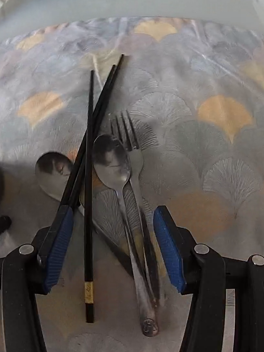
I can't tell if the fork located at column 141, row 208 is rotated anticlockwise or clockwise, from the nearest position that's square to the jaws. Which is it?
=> Anticlockwise
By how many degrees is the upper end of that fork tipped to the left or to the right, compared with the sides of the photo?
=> To the left by 9 deg
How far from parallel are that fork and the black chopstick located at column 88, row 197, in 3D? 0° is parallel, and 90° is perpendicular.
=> 7 deg
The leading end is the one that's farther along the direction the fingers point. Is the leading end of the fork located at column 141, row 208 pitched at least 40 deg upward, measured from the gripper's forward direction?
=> Yes
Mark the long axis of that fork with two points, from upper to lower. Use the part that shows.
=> column 123, row 110 and column 155, row 306
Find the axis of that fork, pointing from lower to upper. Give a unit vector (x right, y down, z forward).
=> [-0.16, -0.95, 0.26]
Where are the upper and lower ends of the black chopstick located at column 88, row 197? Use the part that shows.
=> column 92, row 70 and column 90, row 322
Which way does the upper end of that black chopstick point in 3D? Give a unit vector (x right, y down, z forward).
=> [-0.05, -0.97, 0.25]
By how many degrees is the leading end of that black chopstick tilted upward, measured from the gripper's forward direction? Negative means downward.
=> 56
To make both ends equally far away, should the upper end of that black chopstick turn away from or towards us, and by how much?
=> Turn it towards us by 14 deg
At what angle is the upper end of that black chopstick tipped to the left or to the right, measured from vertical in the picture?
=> 0 deg
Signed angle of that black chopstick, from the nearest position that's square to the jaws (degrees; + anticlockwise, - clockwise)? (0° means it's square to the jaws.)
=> 1
